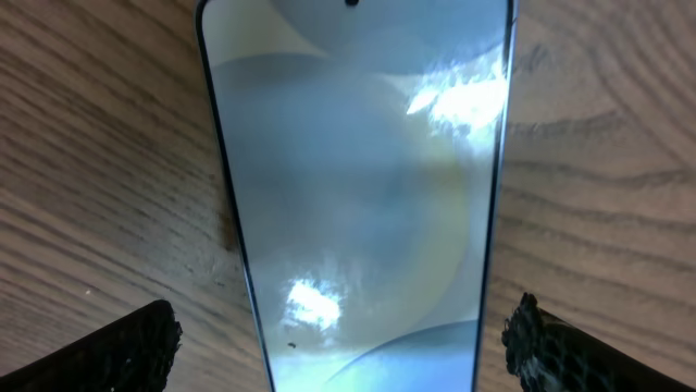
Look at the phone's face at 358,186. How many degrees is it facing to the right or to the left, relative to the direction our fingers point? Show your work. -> Normal (right, down, forward): [0.01, 0.36, -0.93]
Fingers: [0.01, -0.44, 0.90]
Result: 1 deg to the right
